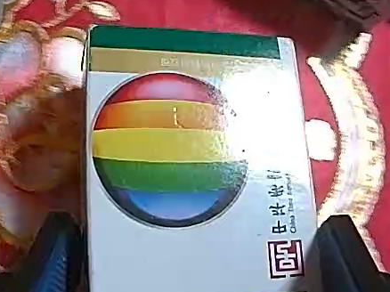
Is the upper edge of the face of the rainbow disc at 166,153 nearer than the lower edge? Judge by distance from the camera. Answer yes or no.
no

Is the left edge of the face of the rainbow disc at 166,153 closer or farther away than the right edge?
closer

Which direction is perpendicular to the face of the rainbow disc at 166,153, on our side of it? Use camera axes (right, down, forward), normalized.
x=0.25, y=-0.28, z=-0.93

